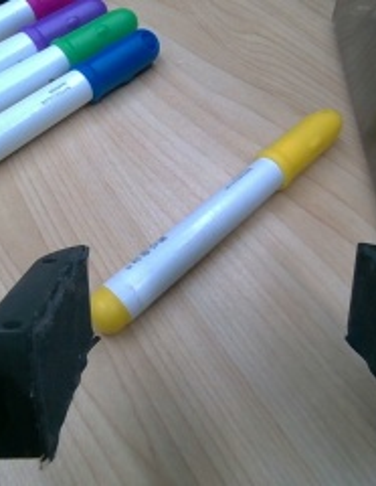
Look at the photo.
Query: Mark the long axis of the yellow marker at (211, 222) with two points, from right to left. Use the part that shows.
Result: (339, 114) and (91, 325)
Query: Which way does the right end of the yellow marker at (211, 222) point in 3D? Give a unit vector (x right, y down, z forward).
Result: (0.69, -0.58, 0.43)
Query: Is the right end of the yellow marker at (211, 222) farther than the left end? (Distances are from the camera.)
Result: Yes
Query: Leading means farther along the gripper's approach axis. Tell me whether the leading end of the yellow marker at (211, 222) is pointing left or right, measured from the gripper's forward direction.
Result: Right
